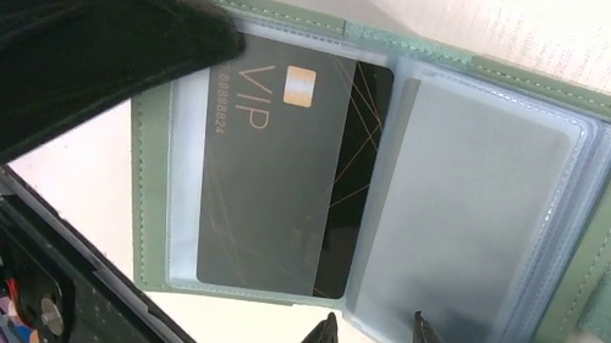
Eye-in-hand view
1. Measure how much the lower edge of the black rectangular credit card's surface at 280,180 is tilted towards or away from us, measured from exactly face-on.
19° away.
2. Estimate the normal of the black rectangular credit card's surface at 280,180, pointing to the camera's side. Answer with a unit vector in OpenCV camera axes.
[0.03, 0.32, -0.95]
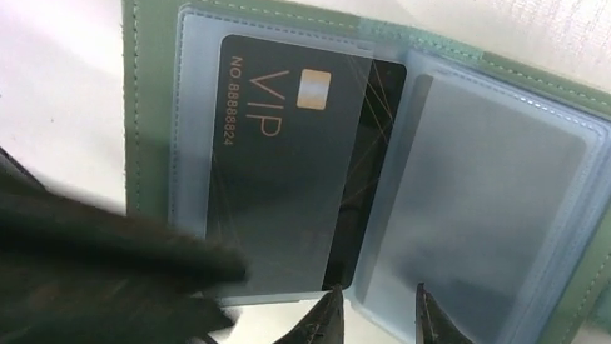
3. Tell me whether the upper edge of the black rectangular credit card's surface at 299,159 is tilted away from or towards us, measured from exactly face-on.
Towards.
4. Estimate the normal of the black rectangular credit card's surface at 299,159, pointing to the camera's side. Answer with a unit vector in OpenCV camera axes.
[0.30, 0.40, -0.87]
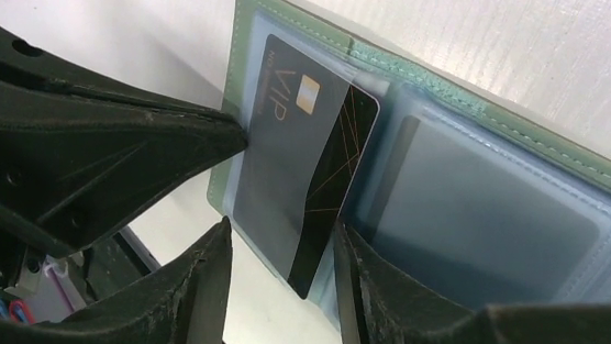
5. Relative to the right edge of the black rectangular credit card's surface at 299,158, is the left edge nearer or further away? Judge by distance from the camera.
Further away.
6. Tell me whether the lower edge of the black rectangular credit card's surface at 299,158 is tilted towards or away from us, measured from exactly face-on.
Away.
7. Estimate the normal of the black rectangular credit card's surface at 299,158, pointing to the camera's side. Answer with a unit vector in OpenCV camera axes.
[-0.72, 0.21, -0.66]
